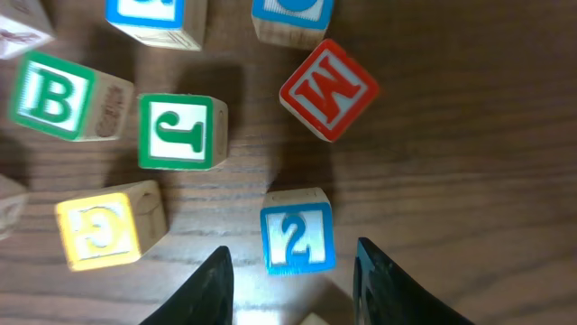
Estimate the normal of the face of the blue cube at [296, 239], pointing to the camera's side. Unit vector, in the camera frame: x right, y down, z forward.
(-0.01, 0.09, -1.00)

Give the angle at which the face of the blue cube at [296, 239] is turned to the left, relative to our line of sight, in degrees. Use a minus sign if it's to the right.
-1

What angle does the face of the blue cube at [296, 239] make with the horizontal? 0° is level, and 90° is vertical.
1°.

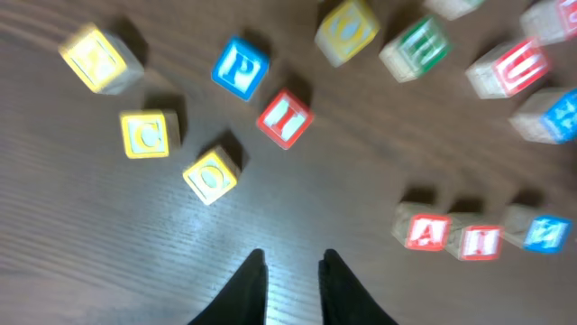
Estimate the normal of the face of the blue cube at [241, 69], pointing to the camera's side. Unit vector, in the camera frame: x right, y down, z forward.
(0.07, 0.19, -0.98)

